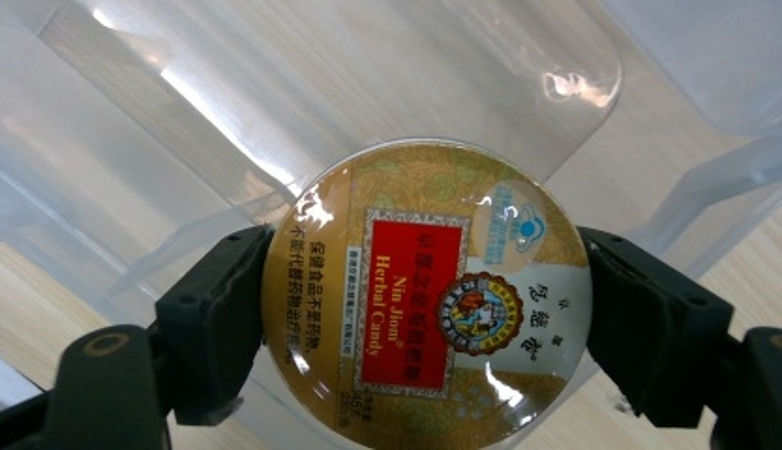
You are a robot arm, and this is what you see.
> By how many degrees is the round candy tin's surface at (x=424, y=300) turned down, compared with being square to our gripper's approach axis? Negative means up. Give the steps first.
Normal (right, down, forward): (-0.02, 0.15, -0.99)
Fingers: (-0.02, -0.31, 0.95)
Result: -10
